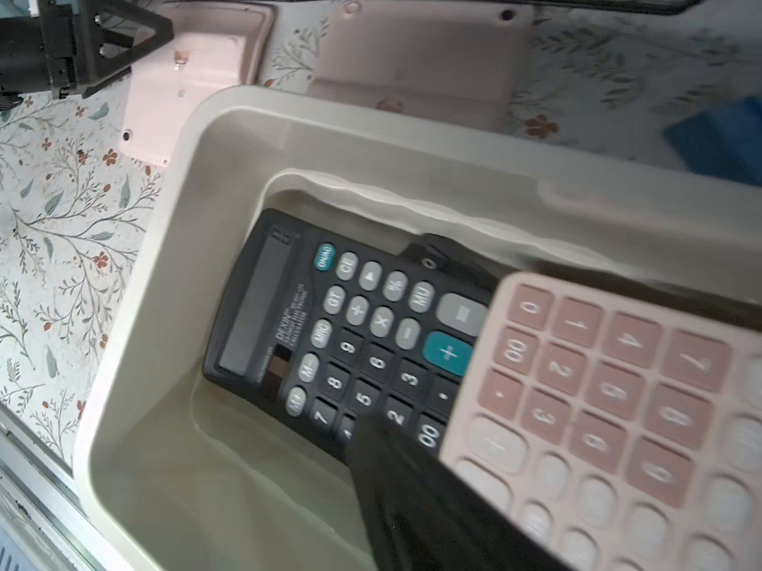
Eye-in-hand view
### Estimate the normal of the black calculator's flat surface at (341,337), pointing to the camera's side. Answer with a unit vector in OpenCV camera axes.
x=0.01, y=-0.03, z=-1.00

